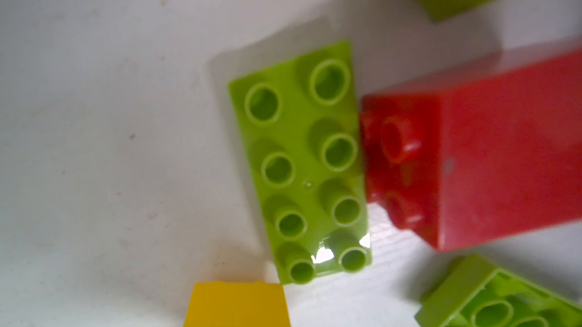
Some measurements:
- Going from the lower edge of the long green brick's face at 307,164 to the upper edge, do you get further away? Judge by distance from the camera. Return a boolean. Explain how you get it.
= Normal (right, down, forward): x=0.13, y=0.24, z=-0.96
Result: False
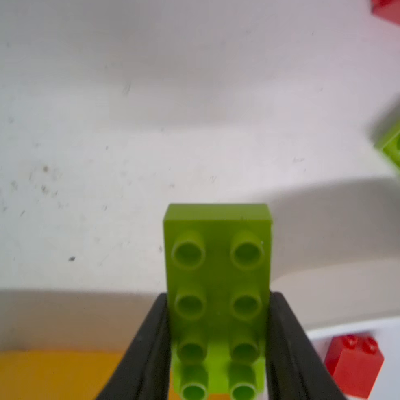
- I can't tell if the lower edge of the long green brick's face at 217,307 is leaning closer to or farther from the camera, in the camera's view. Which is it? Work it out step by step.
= Normal (right, down, forward): x=-0.07, y=0.36, z=-0.93
Result: Farther
